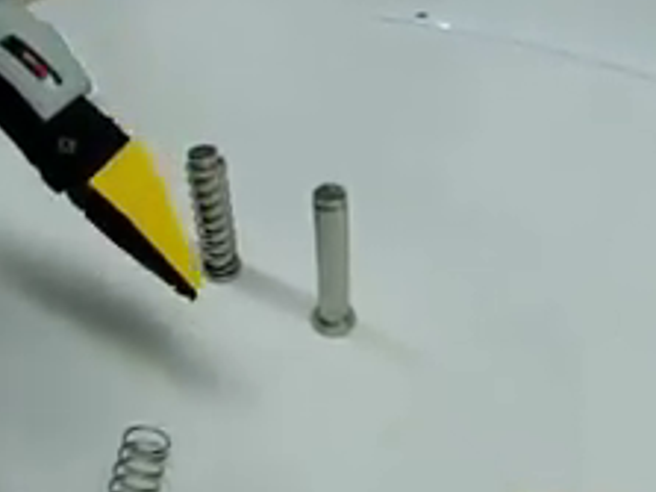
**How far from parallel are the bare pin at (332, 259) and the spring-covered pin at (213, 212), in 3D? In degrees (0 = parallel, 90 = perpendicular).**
0 deg

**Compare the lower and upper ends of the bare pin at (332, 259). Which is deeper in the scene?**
The lower end

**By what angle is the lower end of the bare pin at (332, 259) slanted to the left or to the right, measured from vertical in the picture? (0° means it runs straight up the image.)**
1 deg to the right

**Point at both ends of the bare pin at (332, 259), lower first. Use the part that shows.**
(333, 334) and (329, 183)

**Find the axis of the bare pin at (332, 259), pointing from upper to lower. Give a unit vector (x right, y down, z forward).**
[0.03, 0.77, 0.63]

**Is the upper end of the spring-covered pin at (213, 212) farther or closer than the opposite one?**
Closer

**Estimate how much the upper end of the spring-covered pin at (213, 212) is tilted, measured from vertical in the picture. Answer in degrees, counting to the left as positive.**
9

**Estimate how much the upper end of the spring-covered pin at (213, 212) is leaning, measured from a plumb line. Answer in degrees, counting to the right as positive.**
0

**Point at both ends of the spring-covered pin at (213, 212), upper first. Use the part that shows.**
(201, 144) and (224, 280)

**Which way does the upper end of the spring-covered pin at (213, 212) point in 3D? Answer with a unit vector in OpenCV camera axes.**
[-0.02, -0.78, -0.63]

